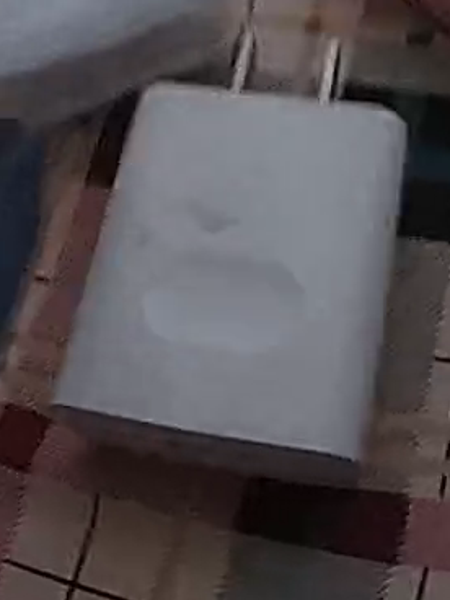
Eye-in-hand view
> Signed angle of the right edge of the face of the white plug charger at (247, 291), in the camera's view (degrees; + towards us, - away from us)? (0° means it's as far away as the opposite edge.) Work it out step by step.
Normal (right, down, forward): [-0.13, -0.34, -0.93]
Result: 7
